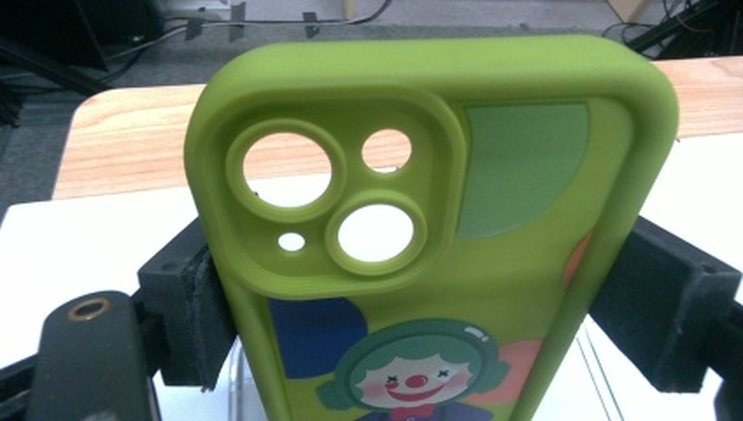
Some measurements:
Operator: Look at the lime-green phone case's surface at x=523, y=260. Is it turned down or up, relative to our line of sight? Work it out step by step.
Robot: Normal (right, down, forward): x=0.08, y=0.54, z=-0.84
Result: down
